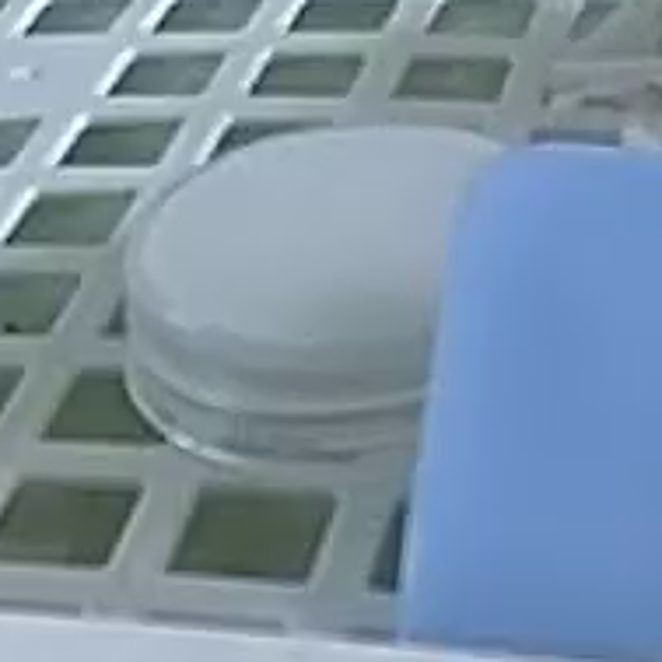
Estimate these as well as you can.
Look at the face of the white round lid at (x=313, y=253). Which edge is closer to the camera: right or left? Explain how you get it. Normal (right, down, forward): x=-0.14, y=-0.79, z=-0.60
Result: Right.
